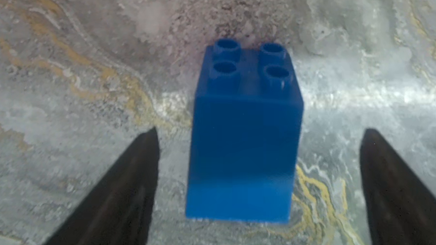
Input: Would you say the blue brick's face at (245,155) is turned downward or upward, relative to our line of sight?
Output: downward
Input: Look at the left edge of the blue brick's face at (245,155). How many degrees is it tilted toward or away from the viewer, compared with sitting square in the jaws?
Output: toward the viewer by 1 degree
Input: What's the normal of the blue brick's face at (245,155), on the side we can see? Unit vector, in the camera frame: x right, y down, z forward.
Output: x=-0.07, y=0.57, z=-0.82
